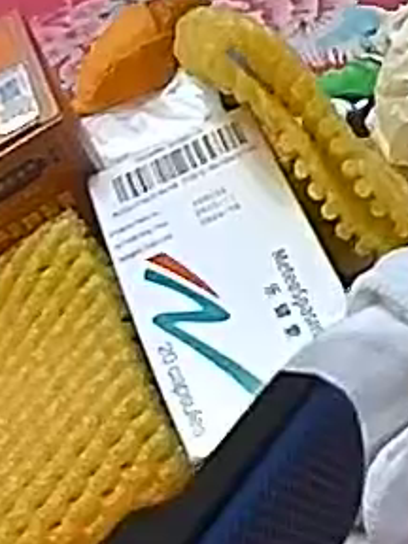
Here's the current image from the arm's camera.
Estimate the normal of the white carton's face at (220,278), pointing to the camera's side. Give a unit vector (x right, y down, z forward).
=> x=-0.30, y=-0.54, z=-0.78
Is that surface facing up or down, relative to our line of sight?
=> up
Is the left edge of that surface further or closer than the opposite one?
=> further
